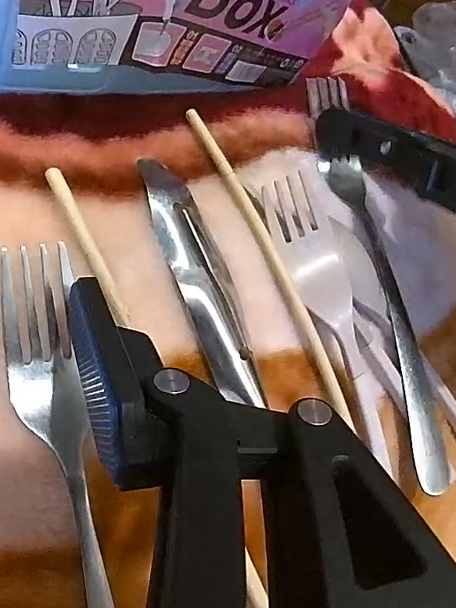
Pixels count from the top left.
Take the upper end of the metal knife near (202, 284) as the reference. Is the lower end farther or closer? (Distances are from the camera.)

closer

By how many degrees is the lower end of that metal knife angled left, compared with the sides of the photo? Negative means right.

-21

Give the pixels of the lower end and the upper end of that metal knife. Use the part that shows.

(248, 414) and (147, 156)

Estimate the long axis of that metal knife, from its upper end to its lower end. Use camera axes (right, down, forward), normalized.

(0.38, 0.91, -0.16)

